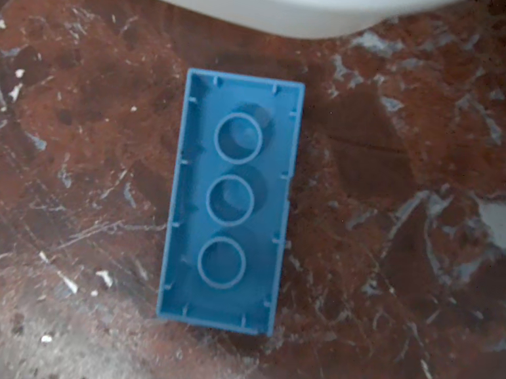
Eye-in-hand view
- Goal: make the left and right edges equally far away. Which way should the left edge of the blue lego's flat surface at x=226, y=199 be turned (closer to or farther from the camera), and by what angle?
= Turn it closer to the camera by 5°.
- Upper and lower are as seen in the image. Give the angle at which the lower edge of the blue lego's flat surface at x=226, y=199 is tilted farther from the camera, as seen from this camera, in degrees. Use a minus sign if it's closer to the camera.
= 3
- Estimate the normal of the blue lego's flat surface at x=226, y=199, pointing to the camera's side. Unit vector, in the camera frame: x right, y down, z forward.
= x=-0.03, y=0.03, z=-1.00
